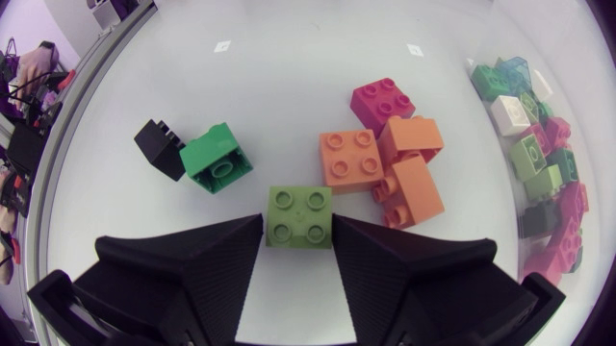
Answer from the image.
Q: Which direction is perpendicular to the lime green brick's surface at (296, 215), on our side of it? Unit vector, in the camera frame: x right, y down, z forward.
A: [-0.01, -0.22, -0.98]
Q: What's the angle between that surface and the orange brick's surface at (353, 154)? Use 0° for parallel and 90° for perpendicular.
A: 8°
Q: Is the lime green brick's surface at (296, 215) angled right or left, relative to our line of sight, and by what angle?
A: 4° left
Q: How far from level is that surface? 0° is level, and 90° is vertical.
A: 9°
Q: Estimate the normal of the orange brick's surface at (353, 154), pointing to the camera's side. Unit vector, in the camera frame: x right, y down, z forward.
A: [-0.04, -0.35, -0.94]
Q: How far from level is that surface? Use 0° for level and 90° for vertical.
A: 1°
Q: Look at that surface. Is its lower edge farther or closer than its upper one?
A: Closer
